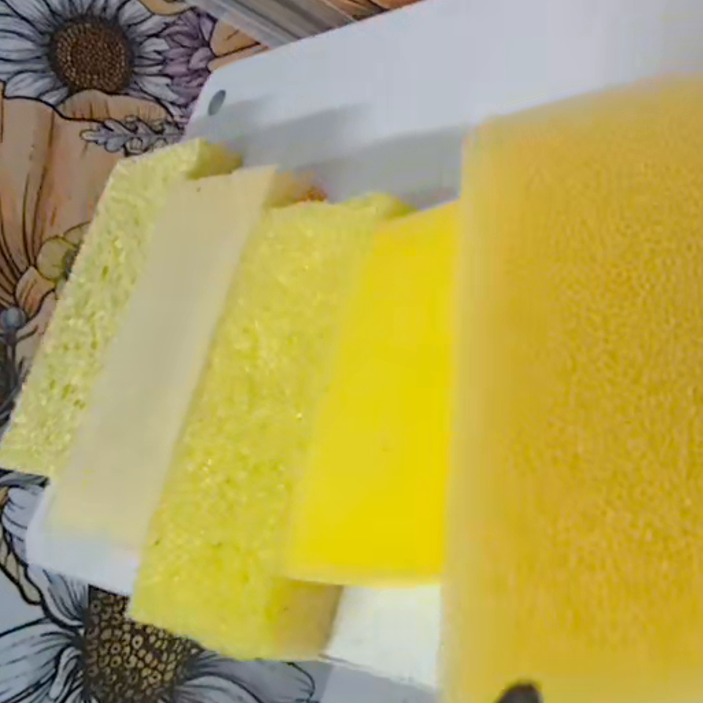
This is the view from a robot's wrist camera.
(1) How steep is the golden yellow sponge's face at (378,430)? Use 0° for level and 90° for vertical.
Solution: 2 degrees.
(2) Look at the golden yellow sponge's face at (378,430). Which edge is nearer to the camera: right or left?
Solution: Right.
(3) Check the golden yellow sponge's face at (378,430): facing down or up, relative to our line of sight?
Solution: Up.
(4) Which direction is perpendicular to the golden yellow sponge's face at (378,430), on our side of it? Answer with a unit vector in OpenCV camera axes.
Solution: [-0.81, -0.26, -0.52]
